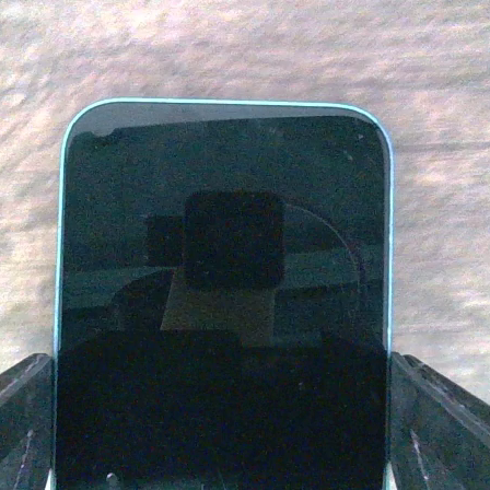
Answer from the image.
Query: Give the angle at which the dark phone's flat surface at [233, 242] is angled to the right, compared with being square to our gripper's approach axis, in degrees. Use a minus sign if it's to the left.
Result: 2
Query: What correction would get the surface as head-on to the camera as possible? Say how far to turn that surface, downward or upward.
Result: Turn it downward by 1°
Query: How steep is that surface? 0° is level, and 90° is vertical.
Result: 3°
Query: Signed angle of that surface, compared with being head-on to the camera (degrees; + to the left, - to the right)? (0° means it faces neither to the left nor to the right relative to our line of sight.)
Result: -4
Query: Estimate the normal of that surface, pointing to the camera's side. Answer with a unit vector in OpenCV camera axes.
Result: [0.09, 0.00, -1.00]
